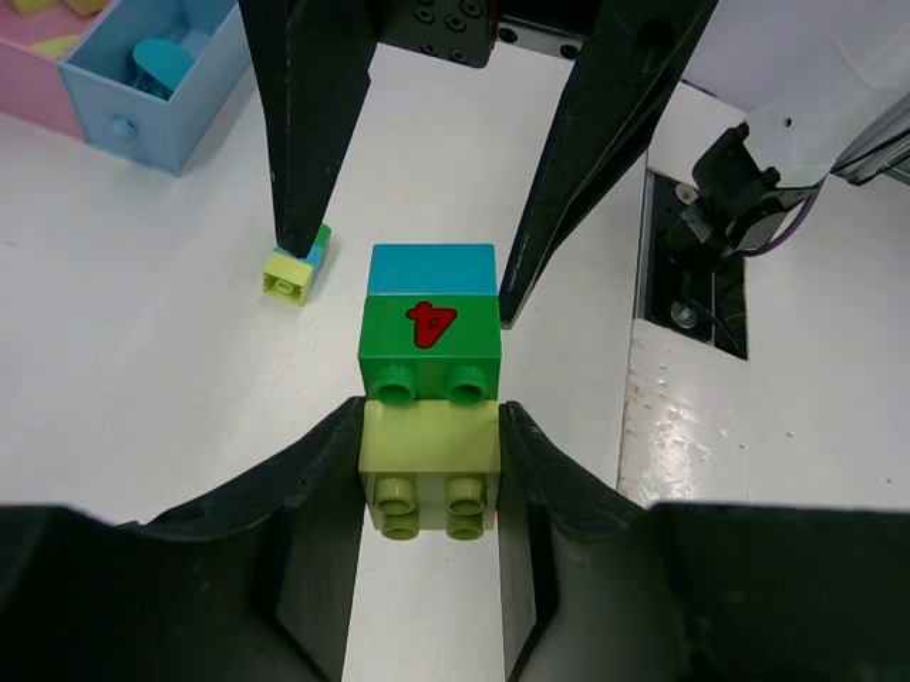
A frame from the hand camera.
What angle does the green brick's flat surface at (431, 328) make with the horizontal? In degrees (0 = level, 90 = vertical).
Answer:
20°
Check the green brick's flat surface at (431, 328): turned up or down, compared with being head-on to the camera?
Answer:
Up
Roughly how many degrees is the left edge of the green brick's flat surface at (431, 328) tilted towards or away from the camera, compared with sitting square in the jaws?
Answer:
Away by 1°
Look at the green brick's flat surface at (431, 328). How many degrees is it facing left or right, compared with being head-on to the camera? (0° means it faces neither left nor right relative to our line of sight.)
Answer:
Left by 3°
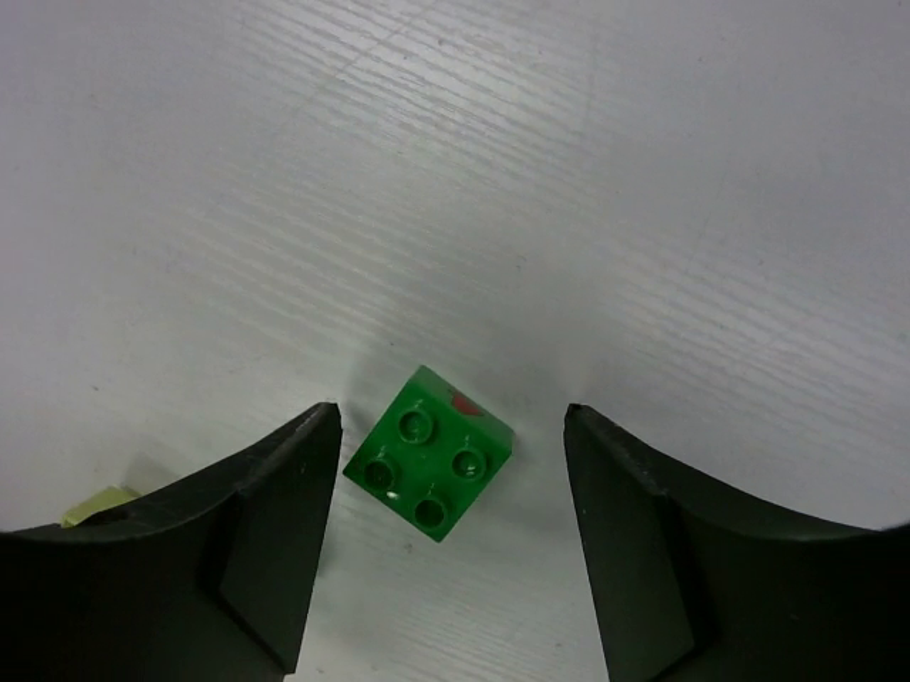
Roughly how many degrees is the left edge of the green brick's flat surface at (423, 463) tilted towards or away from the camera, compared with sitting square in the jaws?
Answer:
Away by 3°
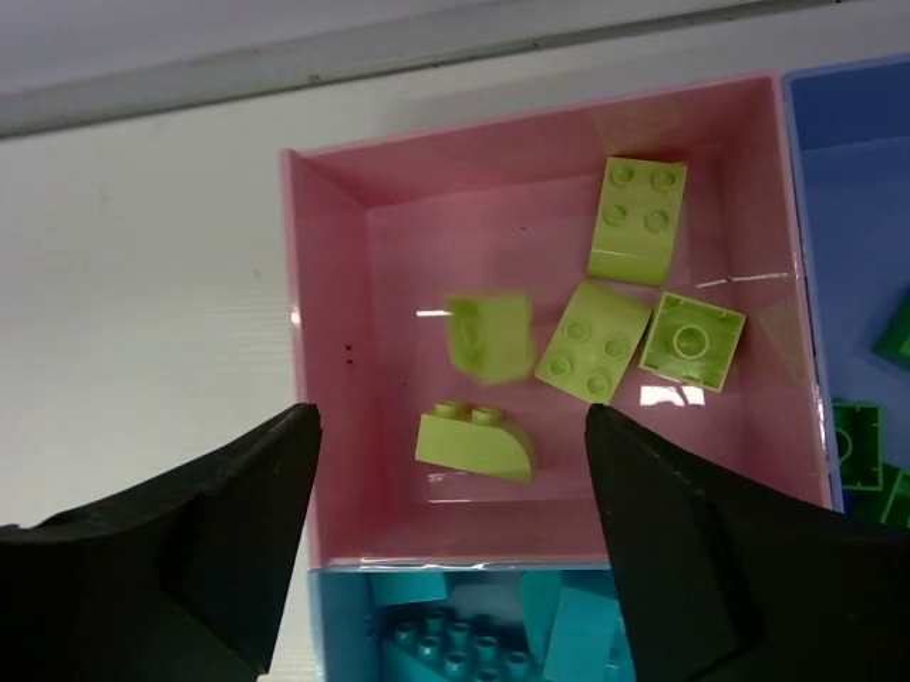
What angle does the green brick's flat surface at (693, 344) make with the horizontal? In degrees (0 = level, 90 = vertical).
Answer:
4°
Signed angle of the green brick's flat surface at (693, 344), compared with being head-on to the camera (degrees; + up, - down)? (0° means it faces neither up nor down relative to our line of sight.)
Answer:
5
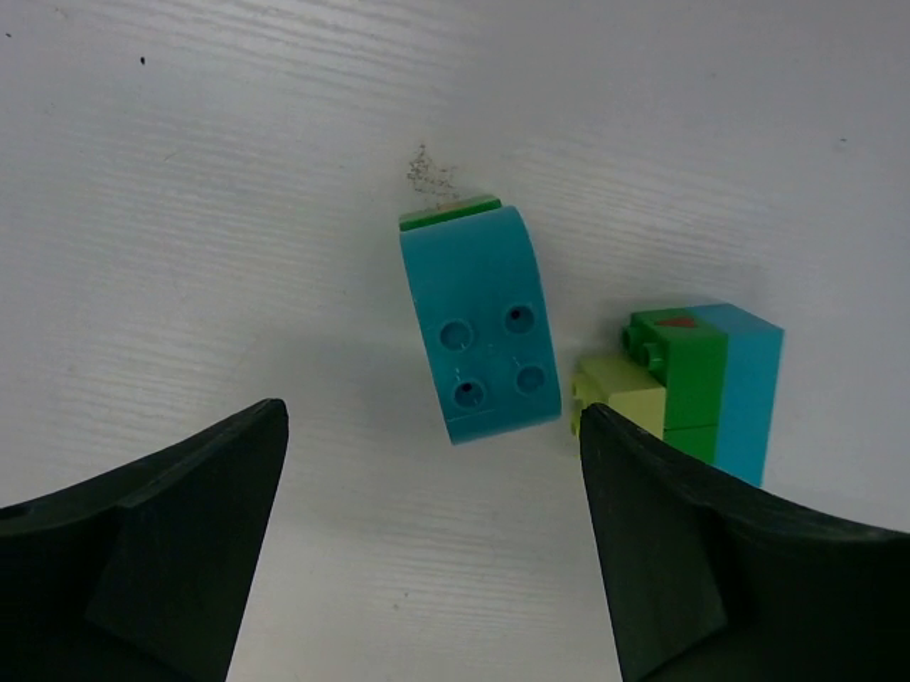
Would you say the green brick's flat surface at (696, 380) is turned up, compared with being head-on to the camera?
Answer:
No
